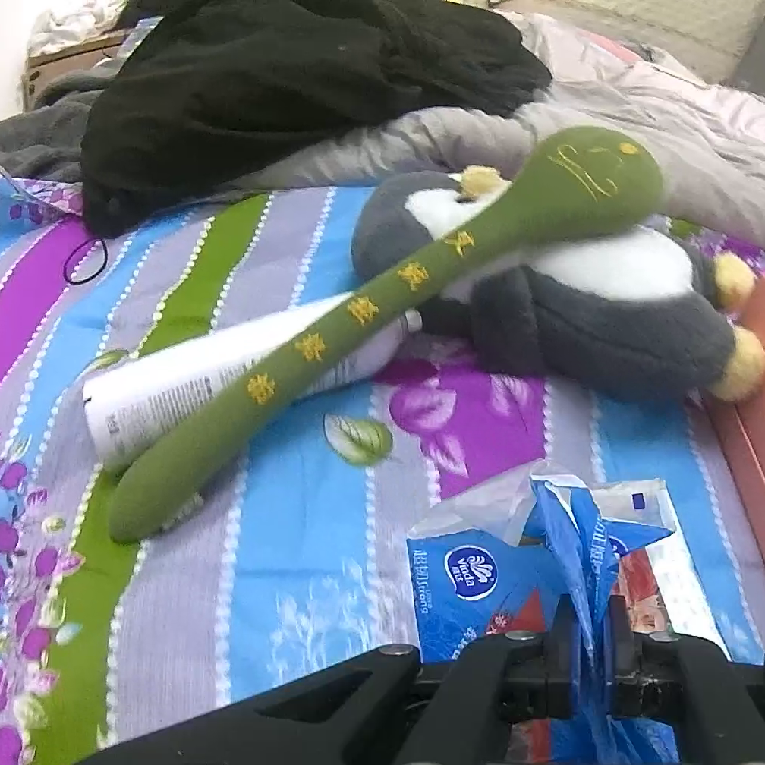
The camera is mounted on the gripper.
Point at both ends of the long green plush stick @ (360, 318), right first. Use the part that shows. (648, 150) and (111, 535)
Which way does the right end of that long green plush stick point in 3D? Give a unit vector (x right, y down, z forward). x=0.78, y=-0.59, z=0.20
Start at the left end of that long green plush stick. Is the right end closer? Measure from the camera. no
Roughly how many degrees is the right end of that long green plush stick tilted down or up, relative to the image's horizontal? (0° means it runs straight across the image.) 36 degrees up
